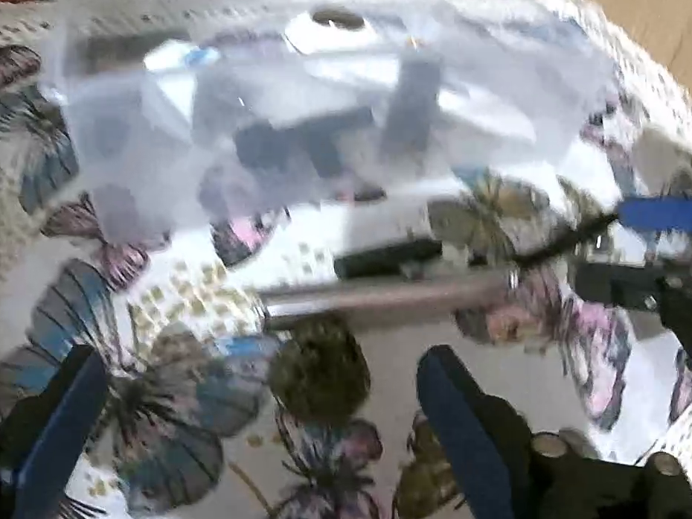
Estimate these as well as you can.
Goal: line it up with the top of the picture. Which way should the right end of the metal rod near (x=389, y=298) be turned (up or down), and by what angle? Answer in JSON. {"turn": "down", "degrees": 5}
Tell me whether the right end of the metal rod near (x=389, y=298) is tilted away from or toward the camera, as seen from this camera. away
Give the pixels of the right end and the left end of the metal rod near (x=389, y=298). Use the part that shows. (x=519, y=284) and (x=258, y=308)
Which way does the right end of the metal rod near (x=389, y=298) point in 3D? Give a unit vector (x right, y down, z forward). (0.94, -0.05, 0.33)
